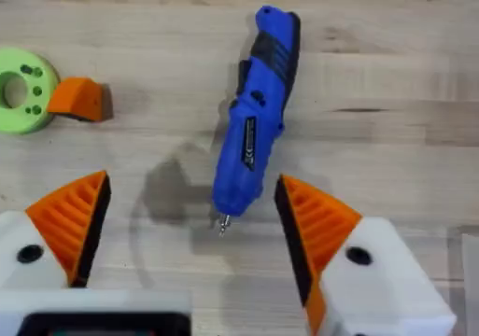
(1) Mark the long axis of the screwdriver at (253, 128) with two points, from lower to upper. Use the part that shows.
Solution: (222, 235) and (288, 9)
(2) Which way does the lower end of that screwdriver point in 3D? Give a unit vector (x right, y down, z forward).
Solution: x=-0.28, y=0.96, z=-0.04
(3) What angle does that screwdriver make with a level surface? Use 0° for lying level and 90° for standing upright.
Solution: 3°
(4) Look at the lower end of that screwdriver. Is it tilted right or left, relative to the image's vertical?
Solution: Left
